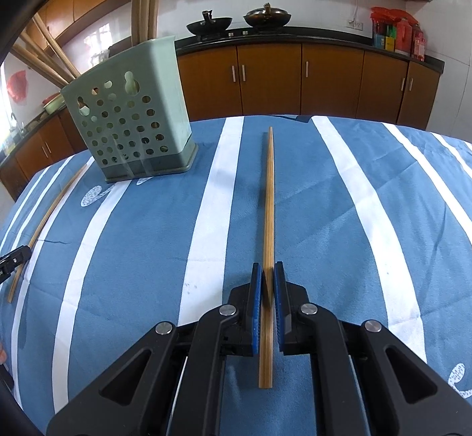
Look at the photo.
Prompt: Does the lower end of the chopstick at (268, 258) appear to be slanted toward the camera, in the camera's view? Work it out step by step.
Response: Ends: lower (265, 388); upper (270, 126)
Axis, upper to lower (right, down, forward): [-0.11, 0.78, -0.62]
Result: yes

